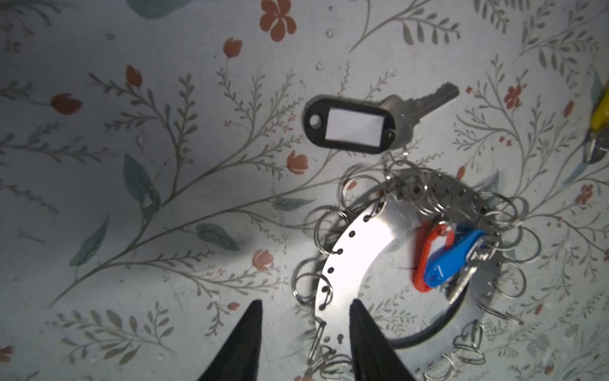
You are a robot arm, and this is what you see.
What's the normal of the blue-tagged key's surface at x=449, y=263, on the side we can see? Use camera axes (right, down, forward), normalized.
[0.23, 0.34, -0.91]
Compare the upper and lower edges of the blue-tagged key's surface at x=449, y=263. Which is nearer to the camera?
upper
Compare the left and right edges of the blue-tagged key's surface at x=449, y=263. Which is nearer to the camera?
left
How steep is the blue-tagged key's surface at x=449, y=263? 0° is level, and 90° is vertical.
6 degrees
